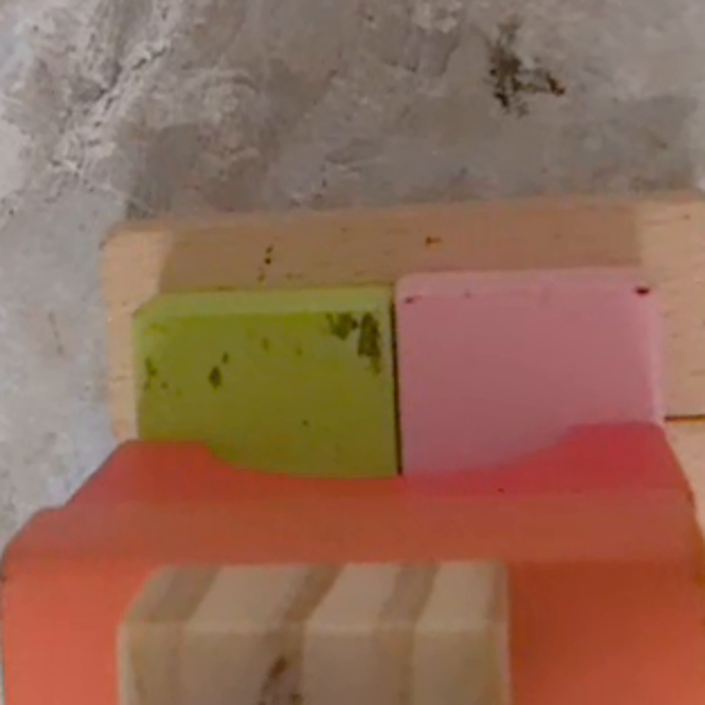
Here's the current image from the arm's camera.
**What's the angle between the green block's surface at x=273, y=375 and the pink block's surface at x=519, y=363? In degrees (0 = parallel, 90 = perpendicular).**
6°

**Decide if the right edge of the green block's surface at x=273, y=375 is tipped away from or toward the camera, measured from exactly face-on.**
toward

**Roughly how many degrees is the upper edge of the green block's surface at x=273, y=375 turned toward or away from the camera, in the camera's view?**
3° away

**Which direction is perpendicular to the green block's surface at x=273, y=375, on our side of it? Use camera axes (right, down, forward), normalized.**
x=-0.14, y=-0.06, z=-0.99

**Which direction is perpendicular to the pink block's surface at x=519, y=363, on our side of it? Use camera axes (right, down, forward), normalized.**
x=-0.05, y=-0.11, z=-0.99

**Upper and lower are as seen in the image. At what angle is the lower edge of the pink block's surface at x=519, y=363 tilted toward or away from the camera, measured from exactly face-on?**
6° toward

